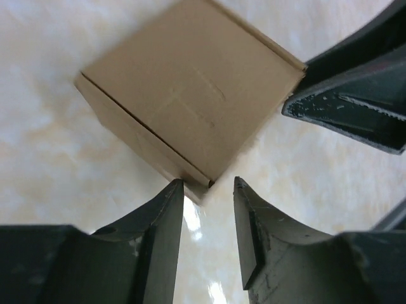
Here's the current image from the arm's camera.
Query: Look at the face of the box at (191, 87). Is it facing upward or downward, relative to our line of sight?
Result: Upward.
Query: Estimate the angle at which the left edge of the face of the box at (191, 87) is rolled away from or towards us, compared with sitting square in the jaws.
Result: Towards us by 8°.
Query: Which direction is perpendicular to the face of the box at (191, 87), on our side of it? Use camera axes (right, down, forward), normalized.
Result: x=0.10, y=-0.36, z=-0.93
